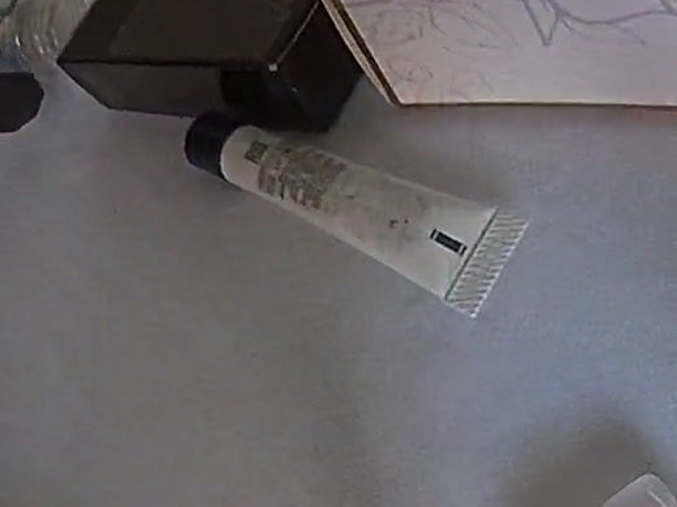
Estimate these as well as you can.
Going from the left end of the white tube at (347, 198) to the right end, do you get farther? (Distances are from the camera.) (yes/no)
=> No.
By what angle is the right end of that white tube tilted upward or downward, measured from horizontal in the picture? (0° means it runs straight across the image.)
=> 25 degrees downward.
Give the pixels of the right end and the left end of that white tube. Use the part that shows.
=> (504, 272) and (191, 127)
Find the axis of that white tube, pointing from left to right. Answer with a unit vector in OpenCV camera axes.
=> [0.80, 0.39, -0.46]
